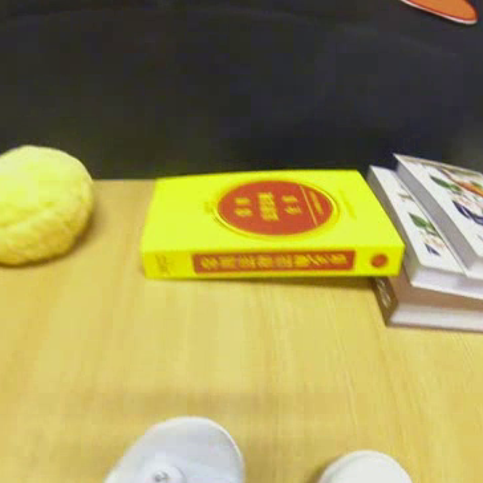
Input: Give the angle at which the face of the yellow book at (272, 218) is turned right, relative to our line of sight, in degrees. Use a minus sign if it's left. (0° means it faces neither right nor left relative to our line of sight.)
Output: 0
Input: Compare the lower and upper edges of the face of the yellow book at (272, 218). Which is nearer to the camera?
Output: Lower.
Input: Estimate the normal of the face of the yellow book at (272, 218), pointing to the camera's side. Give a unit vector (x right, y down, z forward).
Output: x=-0.04, y=-0.80, z=-0.60
